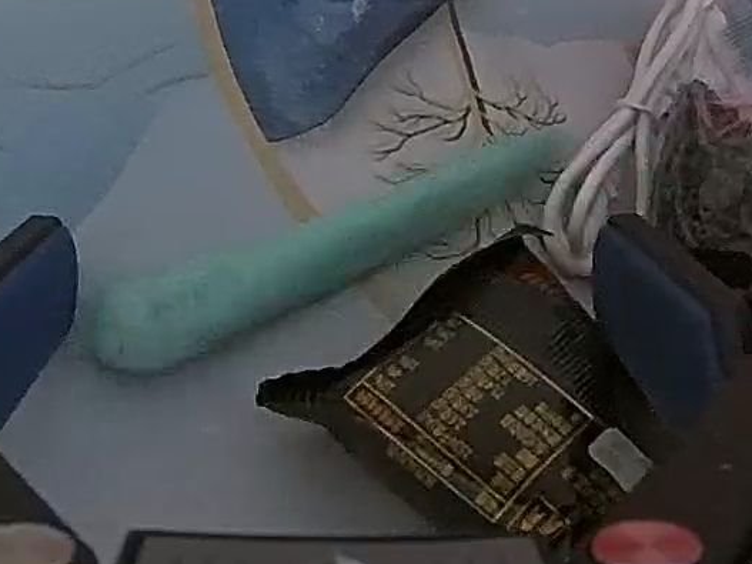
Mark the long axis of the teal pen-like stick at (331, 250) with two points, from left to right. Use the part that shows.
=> (92, 350) and (567, 141)
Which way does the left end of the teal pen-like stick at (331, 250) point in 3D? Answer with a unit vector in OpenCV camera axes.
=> (-0.79, 0.38, -0.47)
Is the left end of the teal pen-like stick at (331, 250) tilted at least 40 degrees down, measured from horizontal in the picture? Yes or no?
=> no
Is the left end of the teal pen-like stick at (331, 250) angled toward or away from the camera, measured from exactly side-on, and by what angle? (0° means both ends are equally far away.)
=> toward the camera by 28 degrees
